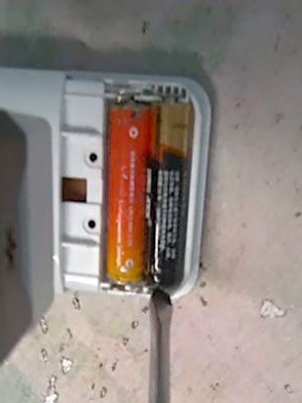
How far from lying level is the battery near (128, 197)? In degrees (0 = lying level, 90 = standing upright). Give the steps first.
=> Ends: upper (129, 104); lower (126, 284)
Axis, lower to upper (right, down, forward): [0.03, -1.00, 0.00]
Up: [-0.16, 0.09, -0.98]
Result: 6 deg
